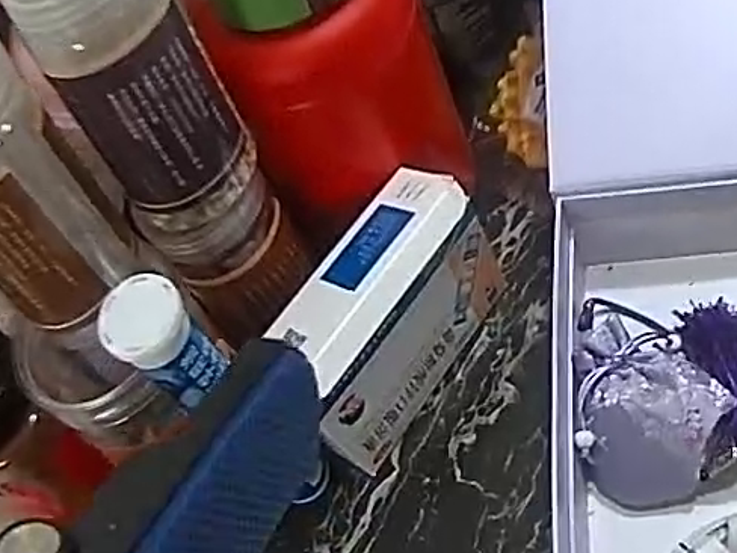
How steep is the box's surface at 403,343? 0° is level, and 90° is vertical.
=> 88 degrees
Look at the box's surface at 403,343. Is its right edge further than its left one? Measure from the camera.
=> Yes
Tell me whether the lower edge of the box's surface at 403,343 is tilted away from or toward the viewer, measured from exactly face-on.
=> Away
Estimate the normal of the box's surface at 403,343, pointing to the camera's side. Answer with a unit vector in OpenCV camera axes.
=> [0.72, 0.37, -0.59]
